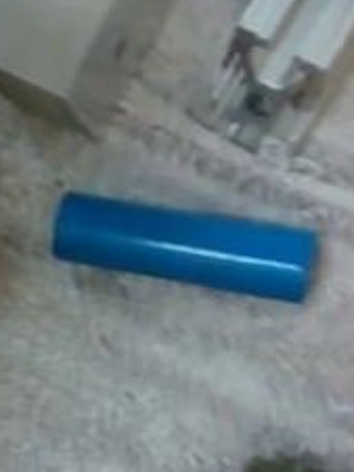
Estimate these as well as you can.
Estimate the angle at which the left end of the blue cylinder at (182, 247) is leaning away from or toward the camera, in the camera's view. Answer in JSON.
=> {"direction": "away", "degrees": 10}
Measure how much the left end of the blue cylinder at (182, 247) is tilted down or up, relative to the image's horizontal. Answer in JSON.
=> {"direction": "up", "degrees": 9}
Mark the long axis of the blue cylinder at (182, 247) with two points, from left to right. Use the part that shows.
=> (55, 226) and (315, 268)
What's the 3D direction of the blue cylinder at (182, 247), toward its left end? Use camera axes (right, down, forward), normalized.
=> x=-0.97, y=-0.17, z=0.18
